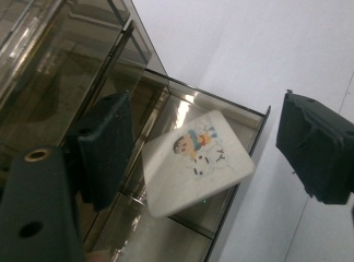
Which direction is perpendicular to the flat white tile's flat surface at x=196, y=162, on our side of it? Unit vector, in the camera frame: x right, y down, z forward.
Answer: (-0.38, -0.46, -0.80)
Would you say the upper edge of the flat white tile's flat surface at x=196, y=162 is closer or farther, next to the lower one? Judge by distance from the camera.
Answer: farther
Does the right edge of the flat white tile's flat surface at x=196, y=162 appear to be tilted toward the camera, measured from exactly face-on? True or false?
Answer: true
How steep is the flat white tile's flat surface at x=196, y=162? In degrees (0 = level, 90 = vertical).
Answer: 17 degrees
